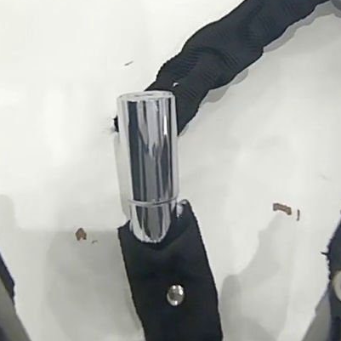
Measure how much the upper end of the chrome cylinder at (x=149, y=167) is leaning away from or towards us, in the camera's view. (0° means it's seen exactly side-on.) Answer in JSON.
{"direction": "towards", "degrees": 17}
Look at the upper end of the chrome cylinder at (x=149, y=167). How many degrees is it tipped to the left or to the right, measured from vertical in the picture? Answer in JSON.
{"direction": "left", "degrees": 6}
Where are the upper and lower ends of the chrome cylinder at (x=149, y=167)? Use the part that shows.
(x=142, y=91) and (x=157, y=242)
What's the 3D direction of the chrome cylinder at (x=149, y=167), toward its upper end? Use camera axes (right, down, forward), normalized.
(-0.08, -0.95, -0.30)
